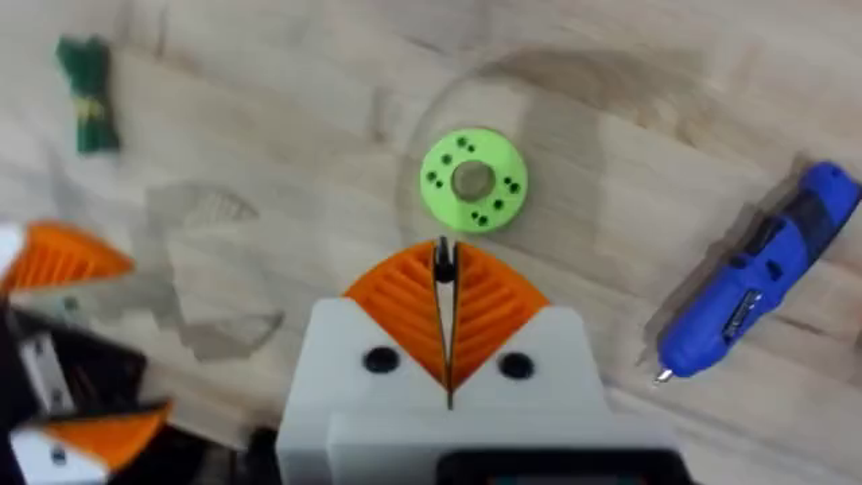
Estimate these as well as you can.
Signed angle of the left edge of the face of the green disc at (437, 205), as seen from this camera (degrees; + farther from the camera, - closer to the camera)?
4

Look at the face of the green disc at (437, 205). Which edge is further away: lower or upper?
Lower

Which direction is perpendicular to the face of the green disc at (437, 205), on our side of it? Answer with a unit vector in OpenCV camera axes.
[-0.08, 0.27, -0.96]

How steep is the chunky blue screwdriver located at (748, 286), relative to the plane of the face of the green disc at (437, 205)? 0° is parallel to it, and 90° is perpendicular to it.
3°

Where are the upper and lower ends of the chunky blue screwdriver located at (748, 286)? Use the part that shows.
(854, 173) and (656, 382)

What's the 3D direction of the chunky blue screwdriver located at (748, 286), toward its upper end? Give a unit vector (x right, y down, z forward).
[0.59, -0.78, -0.22]

